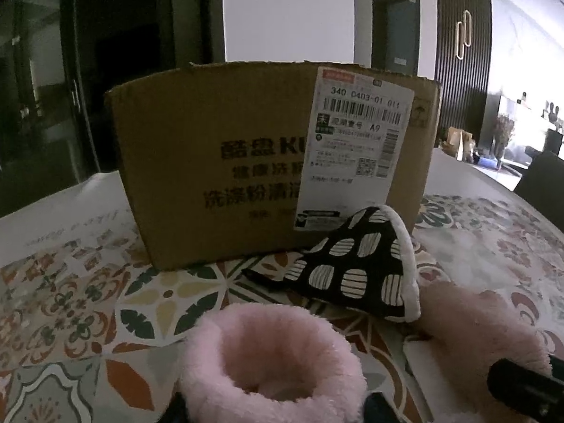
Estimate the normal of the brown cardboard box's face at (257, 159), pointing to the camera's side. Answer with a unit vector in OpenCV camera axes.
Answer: x=0.21, y=0.46, z=-0.86
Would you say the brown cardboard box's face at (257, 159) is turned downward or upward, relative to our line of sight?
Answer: Down
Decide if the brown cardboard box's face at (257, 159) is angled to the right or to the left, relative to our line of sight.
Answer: Right
